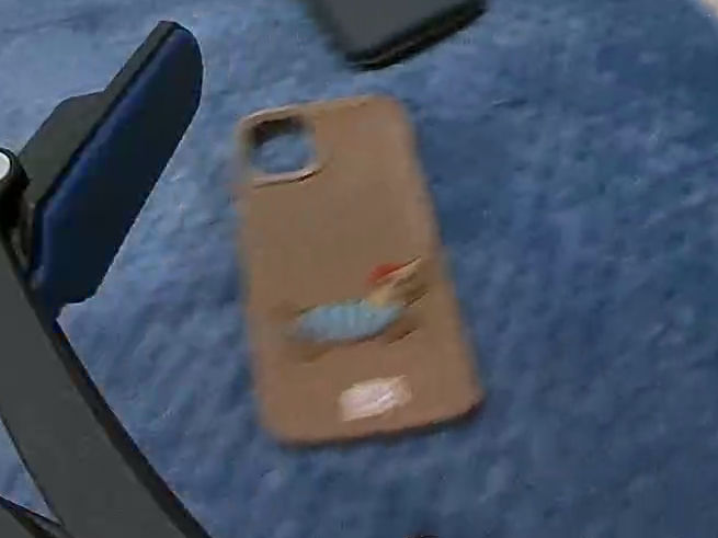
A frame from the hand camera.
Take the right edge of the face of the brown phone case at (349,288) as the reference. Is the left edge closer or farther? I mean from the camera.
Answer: Farther.
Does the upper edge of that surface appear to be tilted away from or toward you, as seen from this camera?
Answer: Away.
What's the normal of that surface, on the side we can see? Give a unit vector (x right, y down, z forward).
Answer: x=-0.15, y=-0.38, z=-0.91
